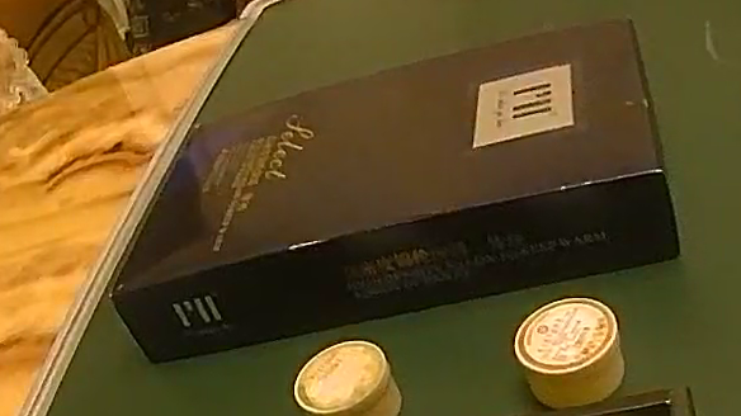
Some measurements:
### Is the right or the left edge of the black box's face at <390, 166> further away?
left

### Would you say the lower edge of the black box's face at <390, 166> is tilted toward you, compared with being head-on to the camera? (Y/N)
Y

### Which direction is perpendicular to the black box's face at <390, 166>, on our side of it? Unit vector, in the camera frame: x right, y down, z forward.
[-0.34, -0.79, -0.51]

